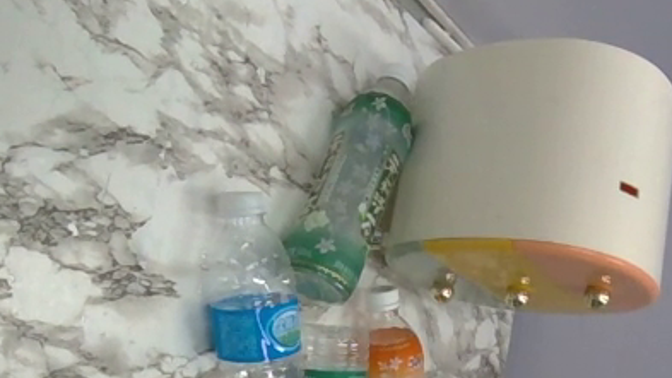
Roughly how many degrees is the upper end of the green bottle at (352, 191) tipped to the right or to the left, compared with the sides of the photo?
to the right by 19 degrees

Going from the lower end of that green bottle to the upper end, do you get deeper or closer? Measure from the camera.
deeper

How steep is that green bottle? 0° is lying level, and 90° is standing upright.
2 degrees

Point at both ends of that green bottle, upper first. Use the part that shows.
(392, 76) and (314, 299)

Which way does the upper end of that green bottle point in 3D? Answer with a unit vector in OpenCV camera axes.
x=0.31, y=-0.82, z=0.49

